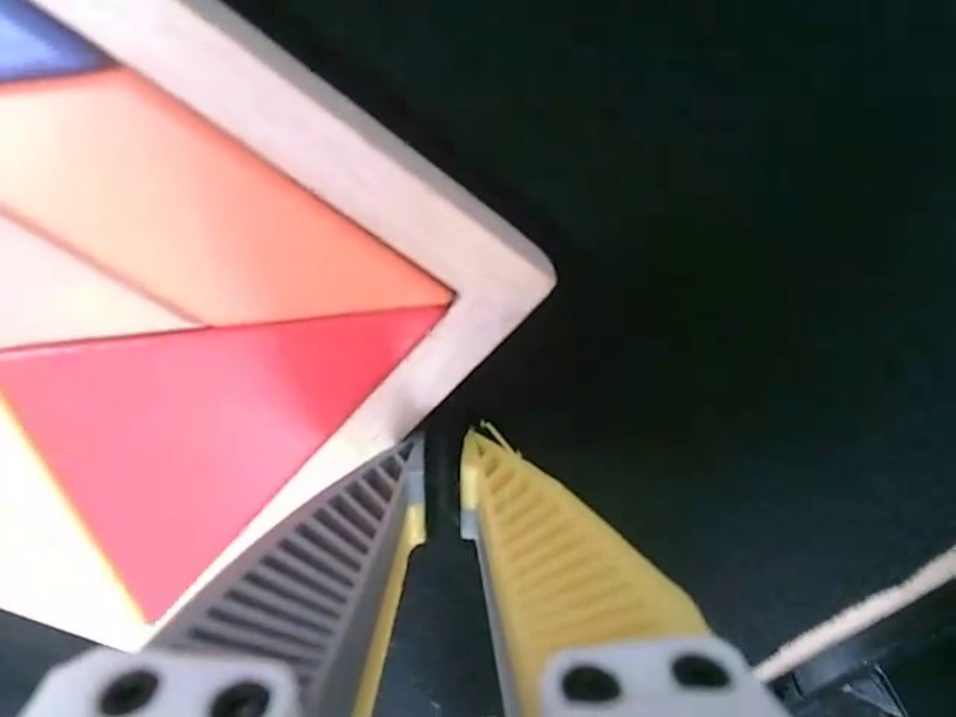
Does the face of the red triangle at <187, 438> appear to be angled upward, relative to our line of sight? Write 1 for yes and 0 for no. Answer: 0
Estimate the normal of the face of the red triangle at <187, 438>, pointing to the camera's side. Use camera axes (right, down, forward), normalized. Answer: (0.02, 0.59, -0.81)
